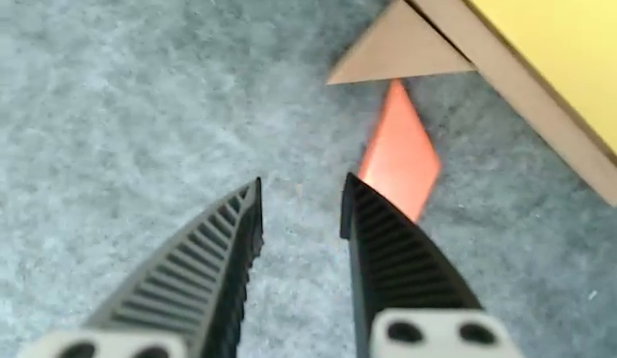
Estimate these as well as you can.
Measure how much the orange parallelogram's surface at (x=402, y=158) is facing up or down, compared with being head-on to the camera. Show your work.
Normal (right, down, forward): [0.05, 0.45, -0.89]
Result: down by 25 degrees
